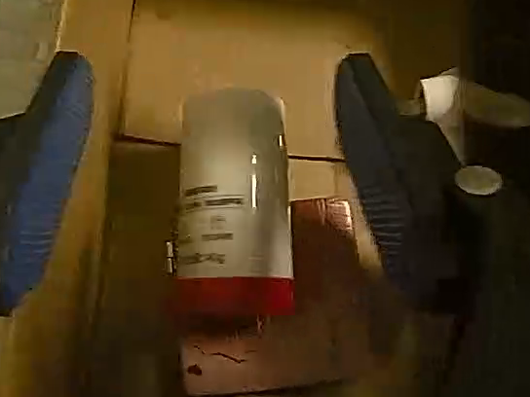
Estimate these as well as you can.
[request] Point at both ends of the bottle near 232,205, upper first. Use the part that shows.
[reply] 232,88 and 232,321
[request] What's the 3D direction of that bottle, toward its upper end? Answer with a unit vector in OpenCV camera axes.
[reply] (-0.02, -0.99, 0.13)
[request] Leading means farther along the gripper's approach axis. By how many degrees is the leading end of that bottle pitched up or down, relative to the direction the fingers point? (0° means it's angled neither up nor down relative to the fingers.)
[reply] up by 40°
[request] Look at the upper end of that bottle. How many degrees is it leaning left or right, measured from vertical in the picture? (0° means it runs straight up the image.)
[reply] 0°
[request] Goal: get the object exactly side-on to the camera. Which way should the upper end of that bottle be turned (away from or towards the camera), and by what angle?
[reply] turn it towards the camera by 7°
